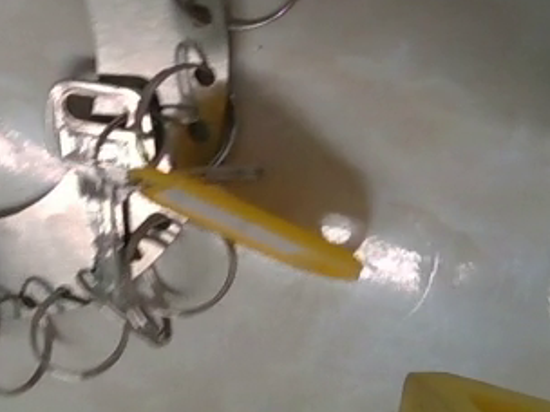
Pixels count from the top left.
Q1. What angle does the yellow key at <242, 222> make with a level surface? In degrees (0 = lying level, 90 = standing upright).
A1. 6°

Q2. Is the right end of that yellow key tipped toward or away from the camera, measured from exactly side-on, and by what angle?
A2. Away by 5°

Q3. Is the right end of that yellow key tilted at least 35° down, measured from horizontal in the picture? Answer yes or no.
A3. No

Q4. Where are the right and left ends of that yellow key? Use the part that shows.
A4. <358, 276> and <132, 170>

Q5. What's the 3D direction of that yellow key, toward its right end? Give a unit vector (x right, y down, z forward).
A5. (0.90, 0.42, 0.12)

